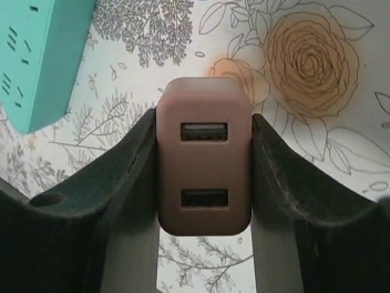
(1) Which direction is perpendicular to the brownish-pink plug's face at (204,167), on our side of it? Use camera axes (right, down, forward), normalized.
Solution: x=-0.04, y=0.25, z=-0.97
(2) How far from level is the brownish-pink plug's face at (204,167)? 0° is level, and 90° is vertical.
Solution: 47°.
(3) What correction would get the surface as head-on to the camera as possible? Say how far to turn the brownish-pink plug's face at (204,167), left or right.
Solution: Turn it 1° right.
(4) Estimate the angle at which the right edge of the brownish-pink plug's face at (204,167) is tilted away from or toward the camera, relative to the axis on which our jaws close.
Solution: 0°.
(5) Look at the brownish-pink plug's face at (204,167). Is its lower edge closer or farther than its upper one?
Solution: Farther.
